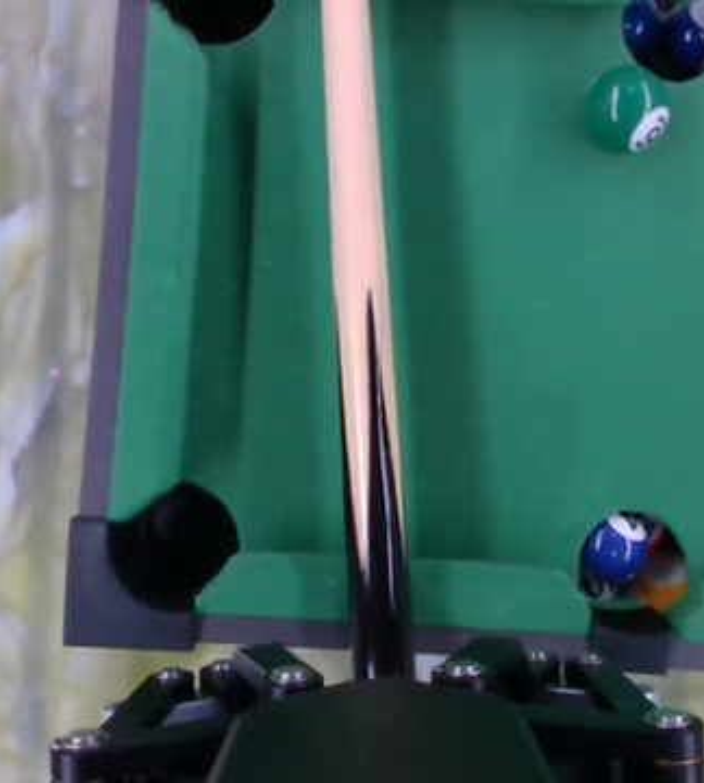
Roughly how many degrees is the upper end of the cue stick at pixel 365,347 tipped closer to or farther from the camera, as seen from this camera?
5 degrees farther from the camera
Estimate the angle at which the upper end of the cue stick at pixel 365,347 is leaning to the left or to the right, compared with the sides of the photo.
4 degrees to the left
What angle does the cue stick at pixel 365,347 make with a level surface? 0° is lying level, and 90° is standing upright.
3 degrees
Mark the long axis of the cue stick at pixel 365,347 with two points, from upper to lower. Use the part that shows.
344,0 and 386,679
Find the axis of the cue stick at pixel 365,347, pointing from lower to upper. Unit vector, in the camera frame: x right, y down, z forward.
(-0.06, -1.00, 0.04)
